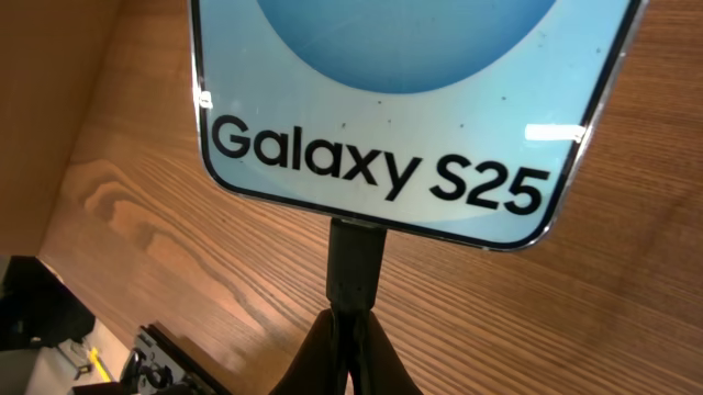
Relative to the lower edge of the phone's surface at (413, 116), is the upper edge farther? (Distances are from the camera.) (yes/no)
no
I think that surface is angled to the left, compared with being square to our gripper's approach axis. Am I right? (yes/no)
yes
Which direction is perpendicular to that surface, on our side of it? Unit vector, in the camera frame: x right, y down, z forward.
[-0.25, 0.35, -0.90]
